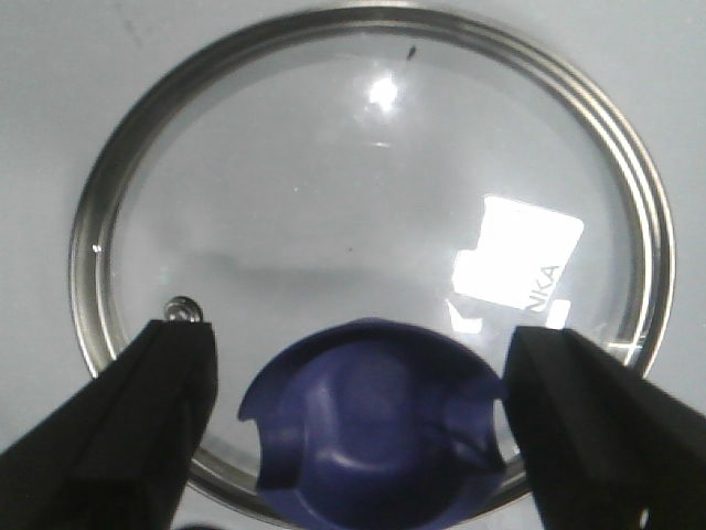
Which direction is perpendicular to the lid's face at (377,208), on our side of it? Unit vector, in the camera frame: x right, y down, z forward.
(0.02, 0.45, -0.89)
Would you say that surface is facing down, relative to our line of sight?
Yes.
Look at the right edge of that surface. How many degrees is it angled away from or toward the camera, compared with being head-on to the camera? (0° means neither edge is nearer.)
Away from the camera by 4°.
